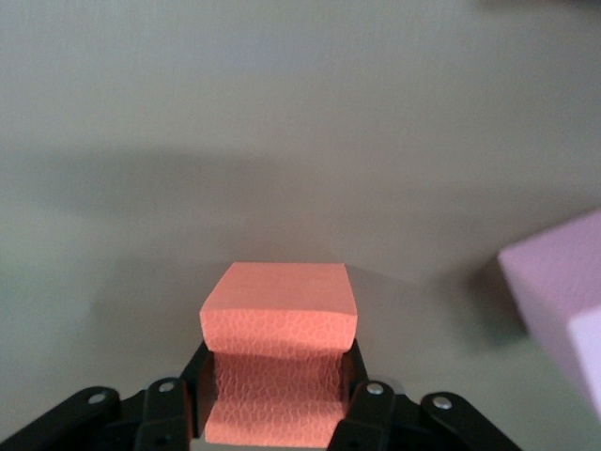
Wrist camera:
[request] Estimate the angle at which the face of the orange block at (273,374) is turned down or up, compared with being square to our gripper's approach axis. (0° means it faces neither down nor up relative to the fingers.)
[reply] 8° down
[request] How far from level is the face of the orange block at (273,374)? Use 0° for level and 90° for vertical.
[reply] 8°
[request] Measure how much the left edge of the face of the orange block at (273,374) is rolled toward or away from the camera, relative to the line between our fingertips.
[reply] 2° away
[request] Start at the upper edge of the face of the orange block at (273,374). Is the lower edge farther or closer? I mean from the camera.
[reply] farther
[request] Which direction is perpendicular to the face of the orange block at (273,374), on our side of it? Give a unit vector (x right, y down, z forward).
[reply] (-0.04, 0.21, -0.98)
